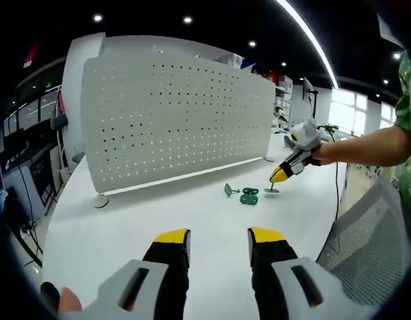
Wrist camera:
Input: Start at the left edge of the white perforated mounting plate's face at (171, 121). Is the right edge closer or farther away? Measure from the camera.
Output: Farther away.
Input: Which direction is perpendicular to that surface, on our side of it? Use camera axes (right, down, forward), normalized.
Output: [0.51, 0.33, -0.79]
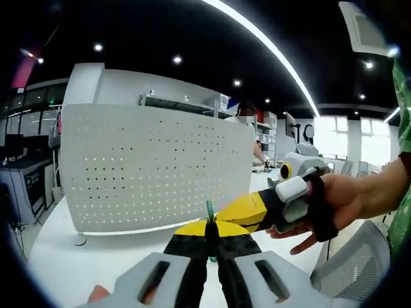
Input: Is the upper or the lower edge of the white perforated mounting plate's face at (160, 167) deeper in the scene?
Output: Lower.
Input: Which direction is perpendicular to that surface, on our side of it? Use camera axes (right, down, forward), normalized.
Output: [0.56, 0.09, -0.82]
